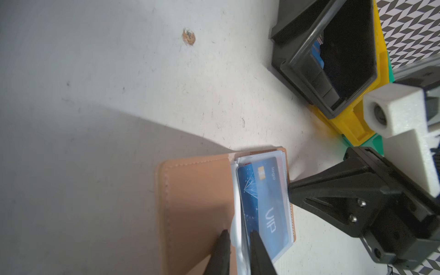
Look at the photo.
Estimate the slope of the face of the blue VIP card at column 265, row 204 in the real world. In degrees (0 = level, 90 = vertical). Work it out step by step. Normal (right, down, forward): [0.59, -0.09, -0.80]
Up: [0.56, -0.12, -0.82]
Result: 3 degrees
